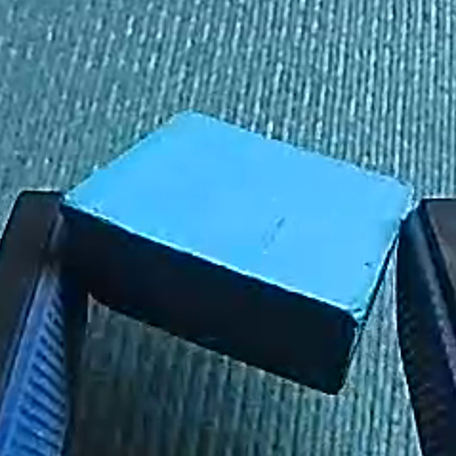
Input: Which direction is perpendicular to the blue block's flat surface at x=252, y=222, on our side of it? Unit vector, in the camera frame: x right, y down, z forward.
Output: x=0.15, y=-0.82, z=-0.55
